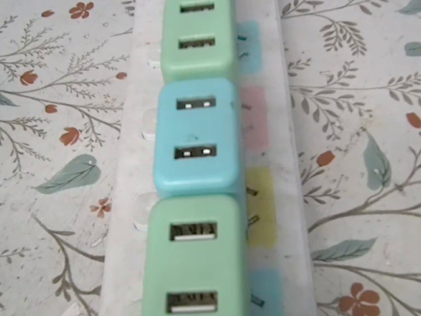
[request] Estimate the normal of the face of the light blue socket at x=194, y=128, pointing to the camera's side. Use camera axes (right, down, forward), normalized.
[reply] [-0.11, -0.59, -0.80]
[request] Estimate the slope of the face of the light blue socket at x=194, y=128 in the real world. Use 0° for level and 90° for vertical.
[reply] 1°.
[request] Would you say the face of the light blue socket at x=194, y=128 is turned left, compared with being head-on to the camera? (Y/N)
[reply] Y
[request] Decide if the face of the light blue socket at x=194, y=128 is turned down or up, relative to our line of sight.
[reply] Up.
